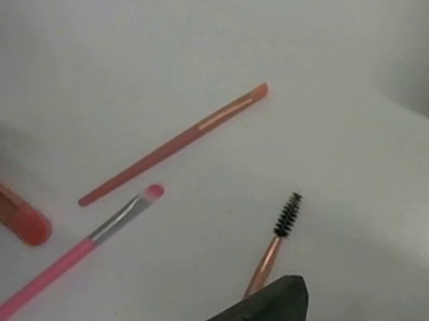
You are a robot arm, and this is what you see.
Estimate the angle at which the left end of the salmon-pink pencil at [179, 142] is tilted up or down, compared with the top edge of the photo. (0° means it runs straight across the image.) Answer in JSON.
{"direction": "down", "degrees": 32}
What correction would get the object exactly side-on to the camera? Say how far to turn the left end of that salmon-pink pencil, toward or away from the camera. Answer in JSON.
{"turn": "toward", "degrees": 13}
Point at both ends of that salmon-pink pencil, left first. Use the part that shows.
[80, 204] and [268, 86]
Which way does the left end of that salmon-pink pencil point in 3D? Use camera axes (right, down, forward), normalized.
(-0.81, 0.56, 0.19)
